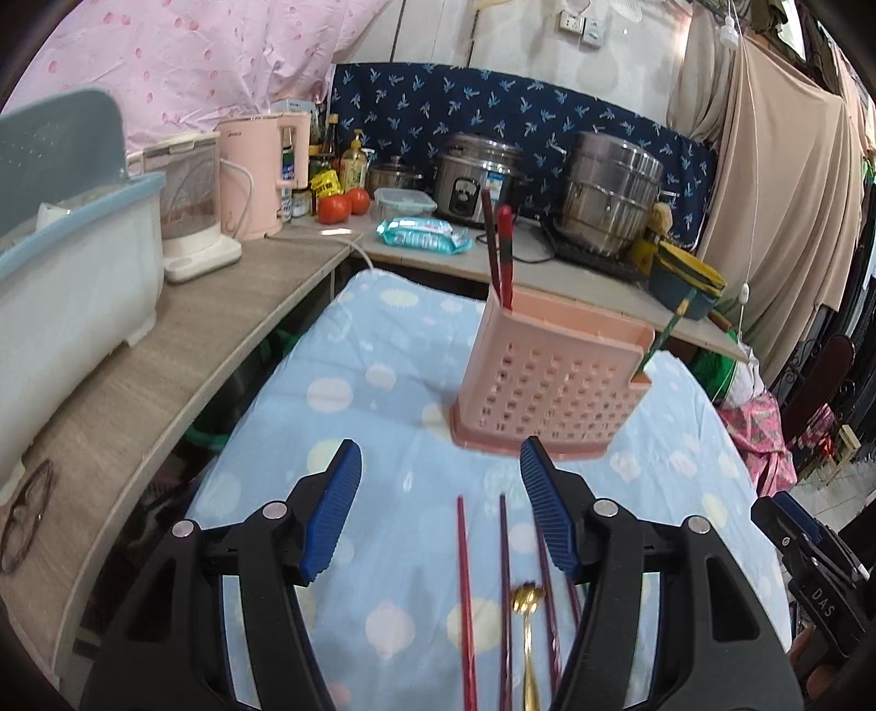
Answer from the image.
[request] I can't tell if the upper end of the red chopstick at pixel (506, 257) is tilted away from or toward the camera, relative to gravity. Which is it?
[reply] Toward.
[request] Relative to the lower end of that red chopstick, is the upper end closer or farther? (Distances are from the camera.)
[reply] Closer.
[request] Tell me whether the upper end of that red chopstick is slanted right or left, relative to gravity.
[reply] Left.
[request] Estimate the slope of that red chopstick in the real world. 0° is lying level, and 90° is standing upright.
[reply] 69°.
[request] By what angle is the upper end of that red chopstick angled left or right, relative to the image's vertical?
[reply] 2° left.
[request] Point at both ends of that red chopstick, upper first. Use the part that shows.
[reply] (504, 205) and (506, 309)
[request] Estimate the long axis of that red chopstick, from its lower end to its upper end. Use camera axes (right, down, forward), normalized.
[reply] (-0.14, -0.67, -0.73)
